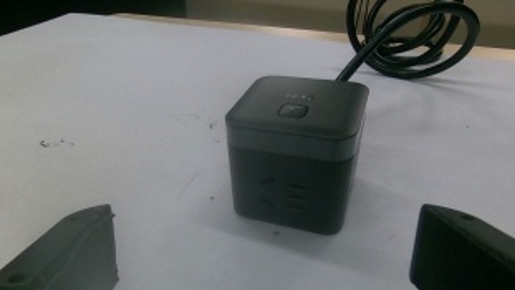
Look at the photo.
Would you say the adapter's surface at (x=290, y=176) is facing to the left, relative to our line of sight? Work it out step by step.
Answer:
Normal (right, down, forward): x=-0.32, y=0.49, z=-0.81
Result: Yep
